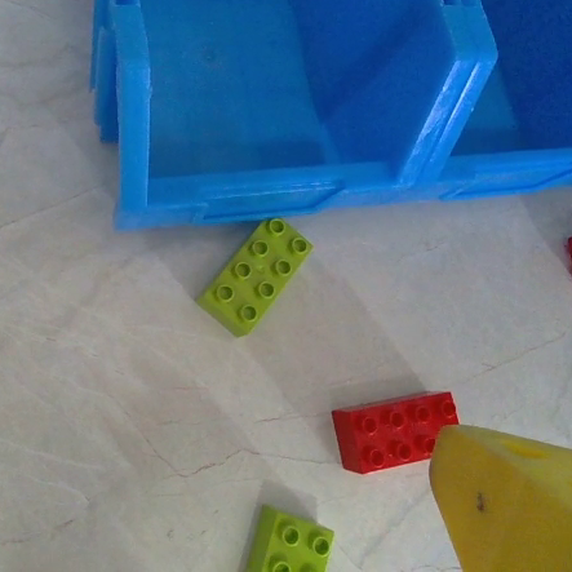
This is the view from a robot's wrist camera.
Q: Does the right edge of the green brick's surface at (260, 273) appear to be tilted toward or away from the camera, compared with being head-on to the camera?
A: away from the camera
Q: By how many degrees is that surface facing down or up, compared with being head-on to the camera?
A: up by 14 degrees
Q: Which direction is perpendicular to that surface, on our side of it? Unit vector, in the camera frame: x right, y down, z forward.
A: x=0.35, y=-0.20, z=-0.91
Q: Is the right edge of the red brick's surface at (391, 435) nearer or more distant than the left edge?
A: more distant
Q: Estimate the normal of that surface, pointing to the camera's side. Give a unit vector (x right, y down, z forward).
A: x=0.36, y=-0.23, z=-0.91
